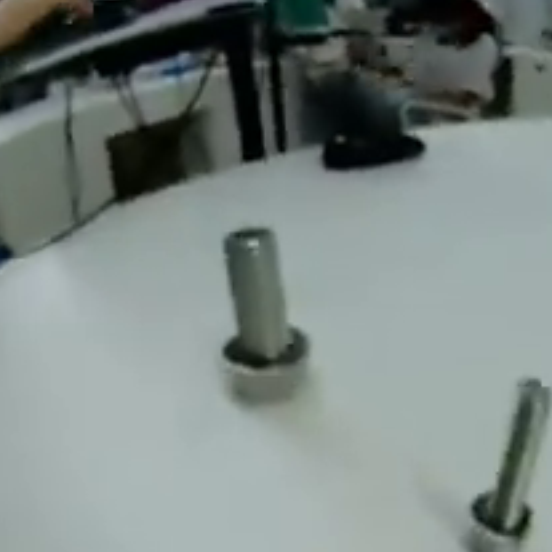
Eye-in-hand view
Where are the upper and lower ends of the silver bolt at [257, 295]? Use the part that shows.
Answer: [247, 228] and [268, 362]
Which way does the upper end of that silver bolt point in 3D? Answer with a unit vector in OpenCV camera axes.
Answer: (-0.12, -0.90, -0.42)
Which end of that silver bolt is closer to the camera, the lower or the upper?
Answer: The upper end.
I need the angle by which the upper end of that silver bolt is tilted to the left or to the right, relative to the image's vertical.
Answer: To the left by 9°.
